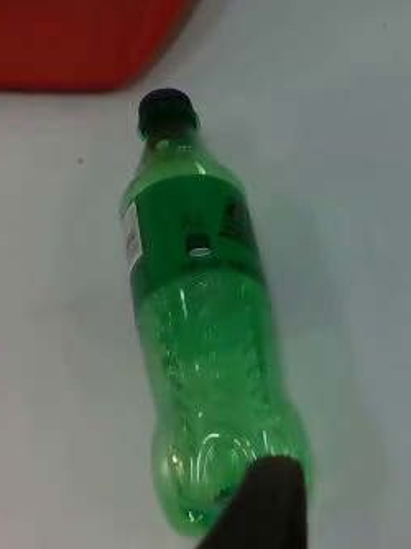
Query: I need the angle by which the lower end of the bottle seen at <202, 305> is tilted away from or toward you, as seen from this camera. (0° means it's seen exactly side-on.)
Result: 44 degrees toward
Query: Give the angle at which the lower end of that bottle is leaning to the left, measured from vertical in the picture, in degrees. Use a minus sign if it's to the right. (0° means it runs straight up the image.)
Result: -10
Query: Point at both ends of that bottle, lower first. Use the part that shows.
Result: <239, 525> and <164, 89>
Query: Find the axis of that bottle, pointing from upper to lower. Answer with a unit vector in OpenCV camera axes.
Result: x=0.13, y=0.71, z=-0.69
